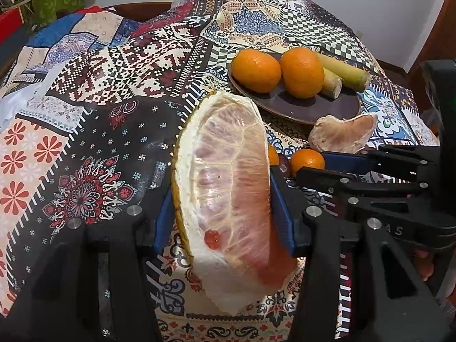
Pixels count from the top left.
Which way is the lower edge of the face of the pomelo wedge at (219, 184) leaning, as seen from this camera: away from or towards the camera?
Towards.
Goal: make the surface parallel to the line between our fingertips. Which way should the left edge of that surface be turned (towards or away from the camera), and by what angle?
Turn it 18 deg away from the camera.
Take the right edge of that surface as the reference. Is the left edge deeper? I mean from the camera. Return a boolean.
False
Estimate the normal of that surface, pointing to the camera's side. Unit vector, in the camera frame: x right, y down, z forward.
x=0.34, y=-0.22, z=-0.91
